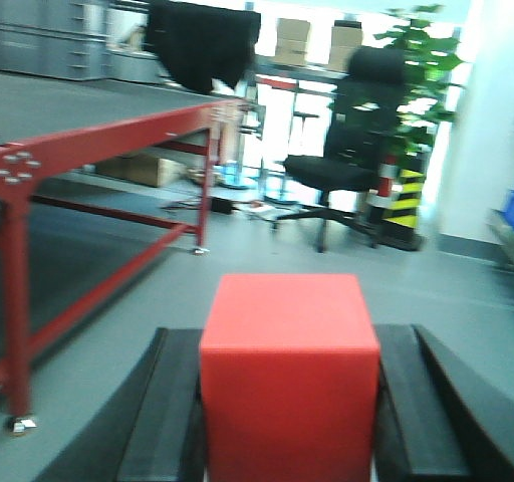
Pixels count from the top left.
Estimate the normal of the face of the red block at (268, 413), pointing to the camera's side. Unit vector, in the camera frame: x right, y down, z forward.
x=-0.01, y=0.37, z=-0.93
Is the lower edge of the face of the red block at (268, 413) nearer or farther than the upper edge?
Farther
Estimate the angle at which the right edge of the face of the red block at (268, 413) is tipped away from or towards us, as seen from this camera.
Away from us by 1 degree
